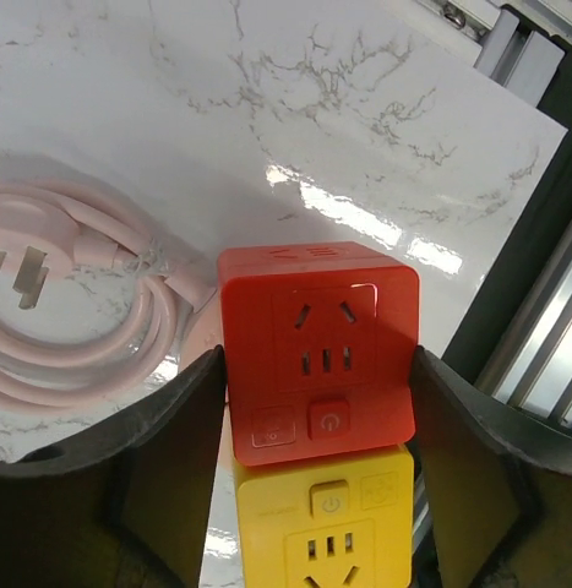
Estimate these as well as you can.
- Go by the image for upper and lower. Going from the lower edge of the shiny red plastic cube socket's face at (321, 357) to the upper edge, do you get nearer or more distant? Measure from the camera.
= nearer
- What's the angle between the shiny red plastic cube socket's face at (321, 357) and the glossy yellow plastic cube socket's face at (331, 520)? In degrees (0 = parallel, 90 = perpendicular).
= 4 degrees
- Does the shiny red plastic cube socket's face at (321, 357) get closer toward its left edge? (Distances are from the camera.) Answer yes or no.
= yes
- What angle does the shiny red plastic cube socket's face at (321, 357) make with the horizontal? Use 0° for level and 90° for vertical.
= 5 degrees
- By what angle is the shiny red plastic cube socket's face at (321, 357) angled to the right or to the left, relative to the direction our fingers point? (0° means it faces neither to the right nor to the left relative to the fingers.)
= to the right by 14 degrees
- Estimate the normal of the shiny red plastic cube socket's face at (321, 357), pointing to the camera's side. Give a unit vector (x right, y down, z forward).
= (0.12, 0.18, -0.98)
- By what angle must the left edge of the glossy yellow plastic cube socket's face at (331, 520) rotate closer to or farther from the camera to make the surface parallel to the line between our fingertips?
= turn it farther from the camera by 14 degrees
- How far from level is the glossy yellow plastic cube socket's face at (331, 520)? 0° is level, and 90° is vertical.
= 4 degrees
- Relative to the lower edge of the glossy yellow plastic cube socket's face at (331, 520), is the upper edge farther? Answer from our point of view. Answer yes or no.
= no
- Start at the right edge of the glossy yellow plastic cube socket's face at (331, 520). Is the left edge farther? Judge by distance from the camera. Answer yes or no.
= no
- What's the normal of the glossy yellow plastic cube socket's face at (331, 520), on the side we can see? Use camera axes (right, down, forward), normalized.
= (0.17, 0.22, -0.96)
